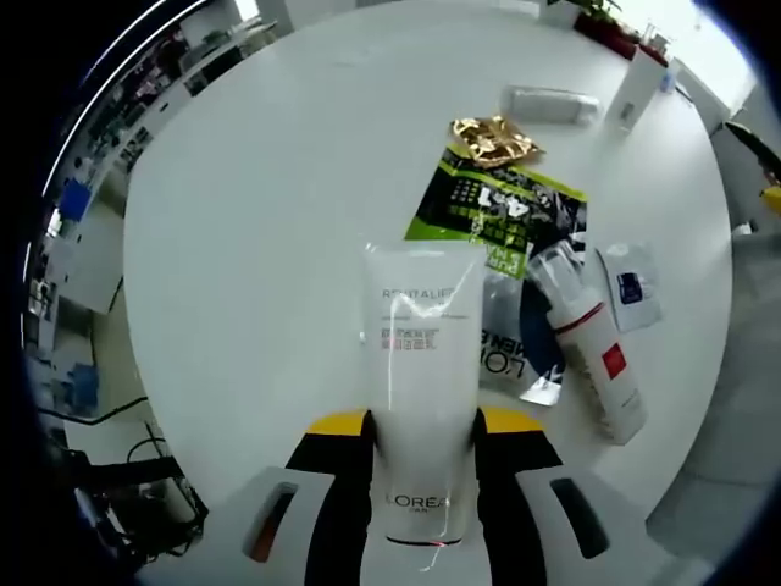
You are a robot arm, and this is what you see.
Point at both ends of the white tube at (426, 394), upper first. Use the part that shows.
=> (423, 242) and (425, 543)
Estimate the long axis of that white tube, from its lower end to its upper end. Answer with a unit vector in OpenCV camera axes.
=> (-0.02, -1.00, -0.04)
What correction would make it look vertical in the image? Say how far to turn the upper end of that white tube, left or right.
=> 0 degrees.
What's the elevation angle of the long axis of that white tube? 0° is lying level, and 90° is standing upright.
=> 19 degrees.
